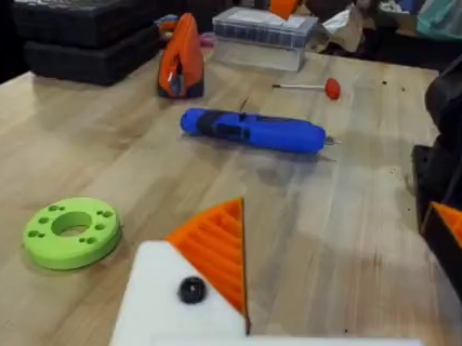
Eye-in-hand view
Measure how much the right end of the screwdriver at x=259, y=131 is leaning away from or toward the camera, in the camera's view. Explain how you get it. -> Ends: right x=338, y=142; left x=181, y=119
Axis, left to right (right, down, forward): x=0.95, y=0.16, z=-0.25
Result: Toward the camera by 12°.
